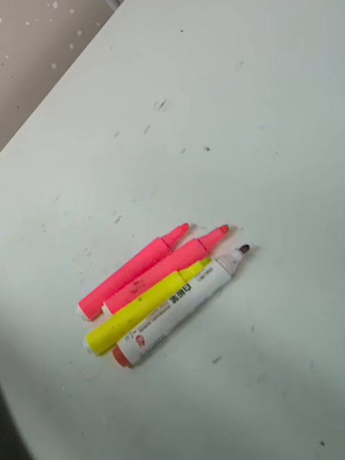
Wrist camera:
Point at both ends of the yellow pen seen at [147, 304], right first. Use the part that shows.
[207, 257] and [88, 349]

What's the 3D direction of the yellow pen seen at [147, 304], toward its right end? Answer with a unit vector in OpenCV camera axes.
[0.76, -0.64, 0.03]

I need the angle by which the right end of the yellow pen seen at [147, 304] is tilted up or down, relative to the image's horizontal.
38 degrees up

